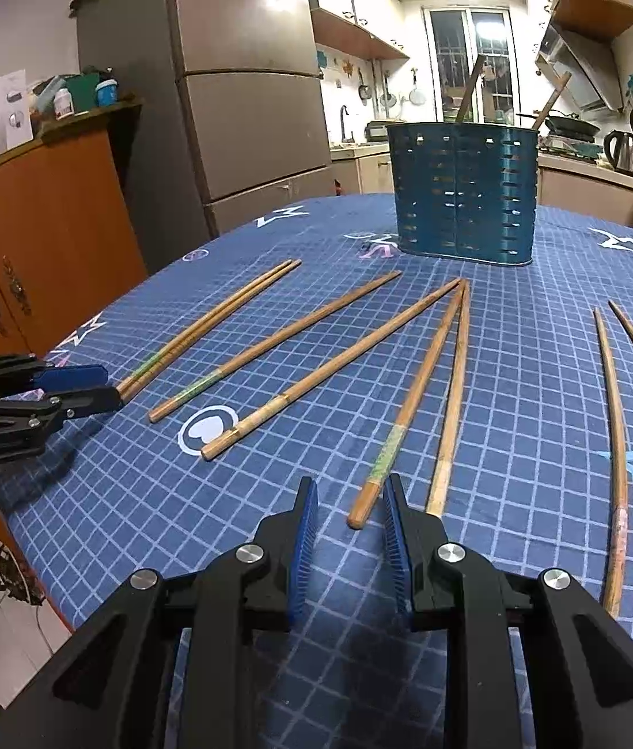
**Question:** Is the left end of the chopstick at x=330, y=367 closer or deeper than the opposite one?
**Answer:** closer

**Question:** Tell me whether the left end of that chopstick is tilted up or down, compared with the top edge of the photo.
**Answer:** down

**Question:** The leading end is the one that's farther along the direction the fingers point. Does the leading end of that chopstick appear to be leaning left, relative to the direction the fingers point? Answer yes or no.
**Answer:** no

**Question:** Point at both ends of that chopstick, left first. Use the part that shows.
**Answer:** x=203, y=457 and x=460, y=280

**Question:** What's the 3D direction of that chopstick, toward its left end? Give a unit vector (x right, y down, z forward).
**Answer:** x=-0.74, y=0.51, z=-0.45

